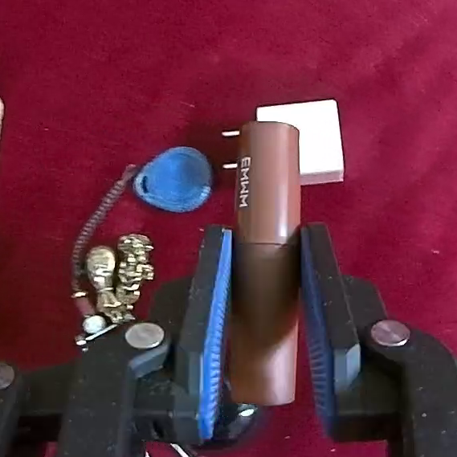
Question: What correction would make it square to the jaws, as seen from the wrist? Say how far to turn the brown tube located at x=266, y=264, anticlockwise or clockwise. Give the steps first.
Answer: Ends: upper x=273, y=122; lower x=258, y=405
Axis, lower to upper (right, down, forward): x=0.07, y=-0.99, z=0.12
Fingers: x=0.07, y=-0.47, z=0.88
Result: Turn it 3° anticlockwise

